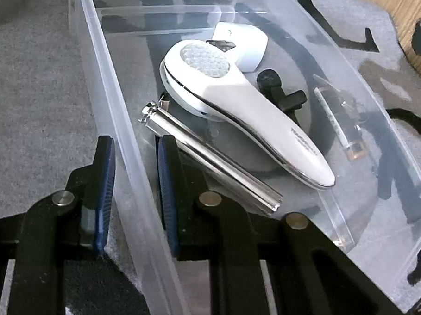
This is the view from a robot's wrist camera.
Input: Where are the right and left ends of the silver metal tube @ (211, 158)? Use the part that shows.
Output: (277, 208) and (144, 106)
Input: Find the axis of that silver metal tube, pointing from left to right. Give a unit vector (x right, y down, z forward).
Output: x=0.79, y=0.61, z=0.05
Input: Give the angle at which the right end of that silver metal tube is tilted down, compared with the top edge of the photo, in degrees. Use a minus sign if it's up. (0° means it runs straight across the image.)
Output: 37
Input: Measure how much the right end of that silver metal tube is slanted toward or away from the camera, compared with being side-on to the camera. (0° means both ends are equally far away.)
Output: away by 4°
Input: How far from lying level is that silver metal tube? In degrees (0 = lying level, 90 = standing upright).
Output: 2°
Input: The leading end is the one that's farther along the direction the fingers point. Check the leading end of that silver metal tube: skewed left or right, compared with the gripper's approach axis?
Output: left
